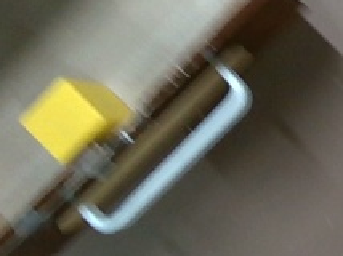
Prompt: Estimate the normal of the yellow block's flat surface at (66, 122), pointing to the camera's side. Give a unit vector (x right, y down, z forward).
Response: [-0.55, -0.06, -0.83]

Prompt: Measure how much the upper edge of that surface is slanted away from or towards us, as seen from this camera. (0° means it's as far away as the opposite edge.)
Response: away by 5 degrees

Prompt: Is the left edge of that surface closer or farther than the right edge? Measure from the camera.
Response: farther

